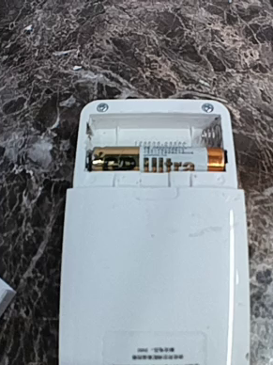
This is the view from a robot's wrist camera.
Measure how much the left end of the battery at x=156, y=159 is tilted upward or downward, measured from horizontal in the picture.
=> 1° down
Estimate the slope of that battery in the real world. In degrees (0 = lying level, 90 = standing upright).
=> 1°
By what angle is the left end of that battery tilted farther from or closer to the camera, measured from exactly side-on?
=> 0°
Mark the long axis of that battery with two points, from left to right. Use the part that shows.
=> x=87, y=161 and x=225, y=159
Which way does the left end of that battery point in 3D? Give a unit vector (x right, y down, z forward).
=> [-1.00, 0.02, 0.07]
